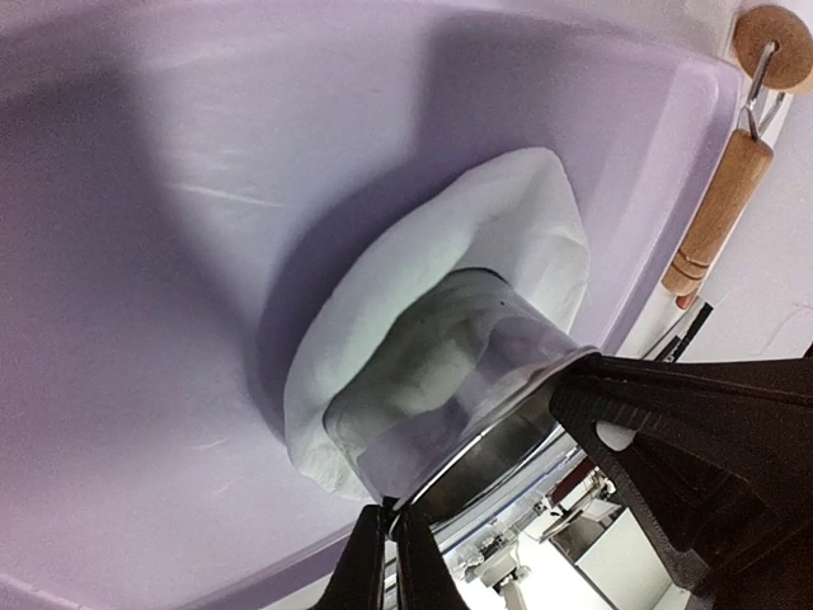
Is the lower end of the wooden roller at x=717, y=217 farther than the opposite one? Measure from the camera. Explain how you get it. Ends: lower x=673, y=293; upper x=755, y=136
Axis, upper to lower (right, down, forward): [-0.10, 0.70, 0.70]
Result: Yes.
